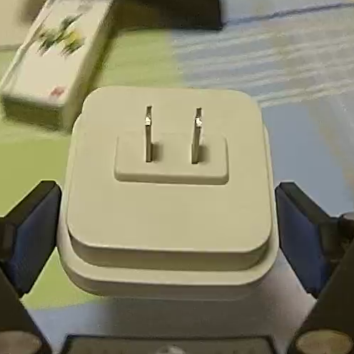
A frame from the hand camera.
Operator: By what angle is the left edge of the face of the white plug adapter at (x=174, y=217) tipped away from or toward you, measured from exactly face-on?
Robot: 3 degrees toward.
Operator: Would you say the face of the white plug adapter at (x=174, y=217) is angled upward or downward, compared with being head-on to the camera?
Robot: Up.
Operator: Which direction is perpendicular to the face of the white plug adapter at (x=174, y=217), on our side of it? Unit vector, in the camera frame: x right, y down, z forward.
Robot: [0.04, -0.60, -0.80]
